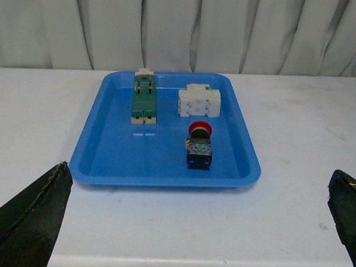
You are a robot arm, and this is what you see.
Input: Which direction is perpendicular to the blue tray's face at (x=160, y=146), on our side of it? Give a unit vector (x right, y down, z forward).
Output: [0.03, -0.80, -0.60]
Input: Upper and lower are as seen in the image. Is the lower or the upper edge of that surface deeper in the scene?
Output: upper
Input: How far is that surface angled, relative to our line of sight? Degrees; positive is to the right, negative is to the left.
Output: 0
